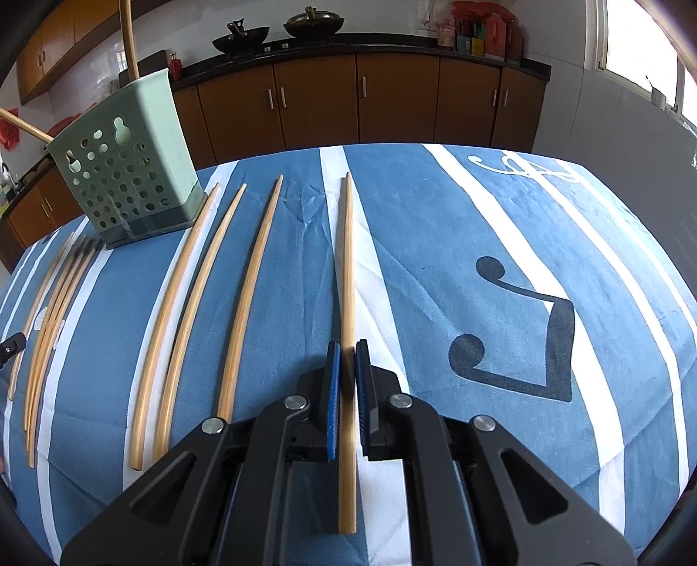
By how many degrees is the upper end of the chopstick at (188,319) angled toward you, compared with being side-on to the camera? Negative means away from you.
-37

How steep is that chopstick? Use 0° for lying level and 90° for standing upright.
0°

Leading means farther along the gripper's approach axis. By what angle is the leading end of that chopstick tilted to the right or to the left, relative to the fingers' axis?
to the left by 3°

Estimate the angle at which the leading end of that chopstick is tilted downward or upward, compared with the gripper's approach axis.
upward by 35°

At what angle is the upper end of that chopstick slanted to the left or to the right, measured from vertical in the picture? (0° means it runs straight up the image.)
to the right by 17°

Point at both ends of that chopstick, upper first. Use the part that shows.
(245,183) and (160,462)

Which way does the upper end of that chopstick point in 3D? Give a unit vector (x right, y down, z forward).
[-0.04, -0.77, 0.64]

